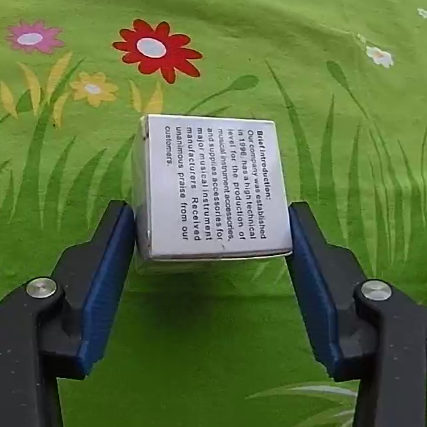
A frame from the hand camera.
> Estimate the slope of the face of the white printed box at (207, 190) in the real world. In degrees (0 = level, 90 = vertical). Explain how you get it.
Normal (right, down, forward): (0.27, -0.23, -0.93)
Up: (0.25, -0.21, -0.95)
Result: 2 degrees
